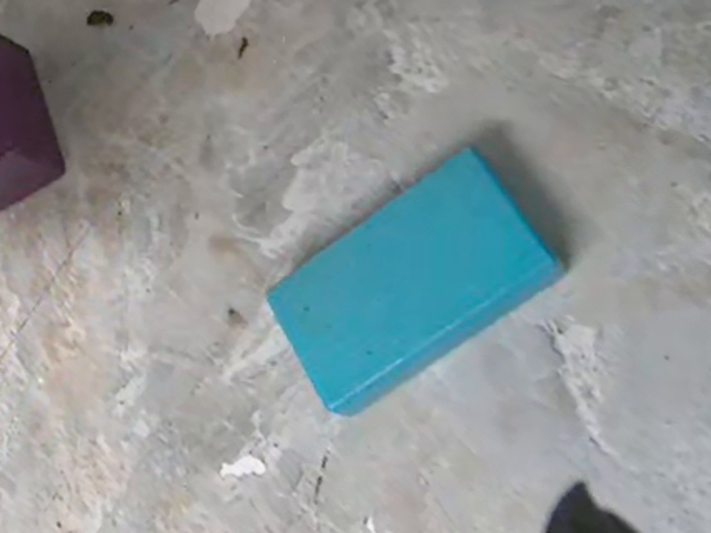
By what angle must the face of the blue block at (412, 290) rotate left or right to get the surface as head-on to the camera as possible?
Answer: turn it 14° right
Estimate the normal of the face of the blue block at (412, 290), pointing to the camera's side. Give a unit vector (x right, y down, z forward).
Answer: [-0.29, -0.14, -0.95]
